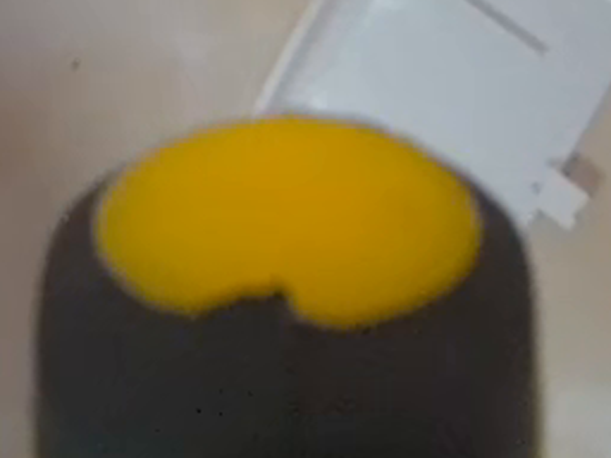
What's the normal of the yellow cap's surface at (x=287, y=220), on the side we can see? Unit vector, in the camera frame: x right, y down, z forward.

(-0.04, -0.77, -0.64)

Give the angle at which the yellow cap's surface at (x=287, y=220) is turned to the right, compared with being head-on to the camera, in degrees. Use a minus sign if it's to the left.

-4

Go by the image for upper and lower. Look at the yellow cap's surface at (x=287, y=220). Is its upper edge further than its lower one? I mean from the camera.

yes

